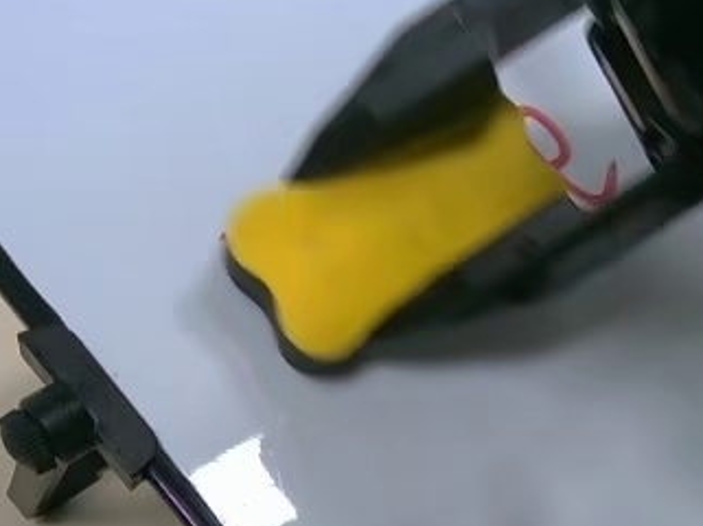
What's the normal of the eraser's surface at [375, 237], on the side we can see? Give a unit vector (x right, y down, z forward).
(0.05, -0.41, -0.91)
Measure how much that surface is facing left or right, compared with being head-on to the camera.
right by 5 degrees
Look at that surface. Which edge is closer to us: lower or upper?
the lower edge
